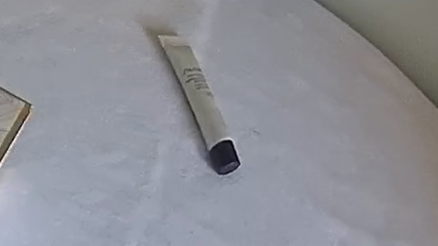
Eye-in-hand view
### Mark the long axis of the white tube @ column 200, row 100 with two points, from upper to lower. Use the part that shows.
column 166, row 29 and column 230, row 173

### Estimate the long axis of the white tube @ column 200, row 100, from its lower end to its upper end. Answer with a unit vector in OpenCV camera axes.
x=-0.38, y=-0.81, z=0.44

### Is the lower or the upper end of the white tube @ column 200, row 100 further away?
Upper

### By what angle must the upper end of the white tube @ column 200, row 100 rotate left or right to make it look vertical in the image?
Turn it 24° right

